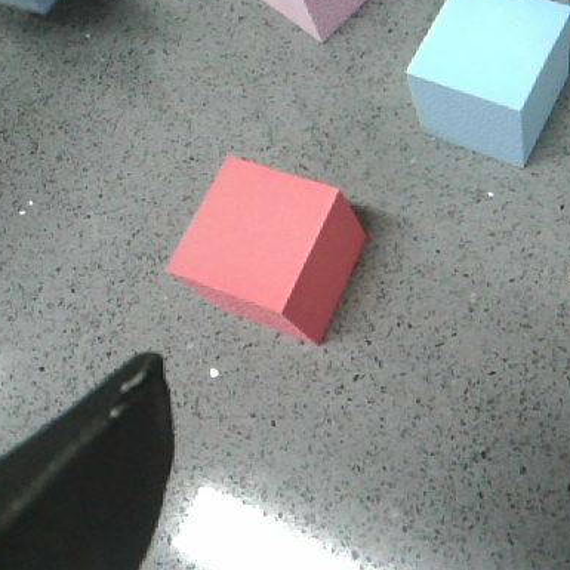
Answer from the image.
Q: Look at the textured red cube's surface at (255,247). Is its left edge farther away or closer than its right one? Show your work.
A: Normal (right, down, forward): x=-0.30, y=-0.30, z=-0.90
Result: Farther away.
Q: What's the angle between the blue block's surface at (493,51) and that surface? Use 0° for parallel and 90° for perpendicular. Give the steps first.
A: Normal (right, down, forward): x=-0.32, y=-0.30, z=-0.90
Other normal: x=-0.30, y=-0.30, z=-0.90
Result: 1°.
